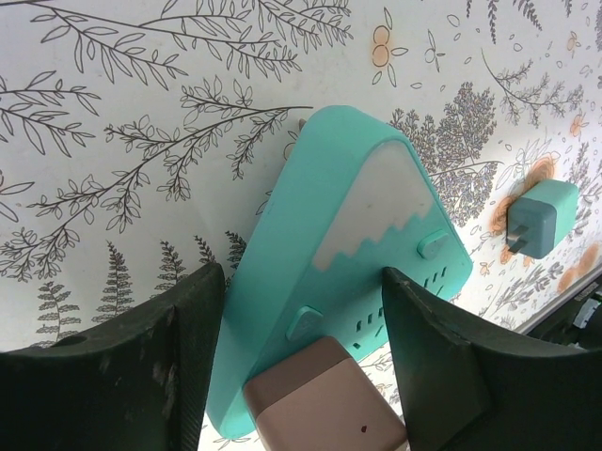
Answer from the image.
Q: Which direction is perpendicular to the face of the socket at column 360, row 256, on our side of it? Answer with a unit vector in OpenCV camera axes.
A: x=0.54, y=0.48, z=-0.69
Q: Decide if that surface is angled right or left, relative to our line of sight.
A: Right
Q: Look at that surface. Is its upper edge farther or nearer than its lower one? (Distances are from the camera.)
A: Nearer
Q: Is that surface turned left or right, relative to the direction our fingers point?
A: Right
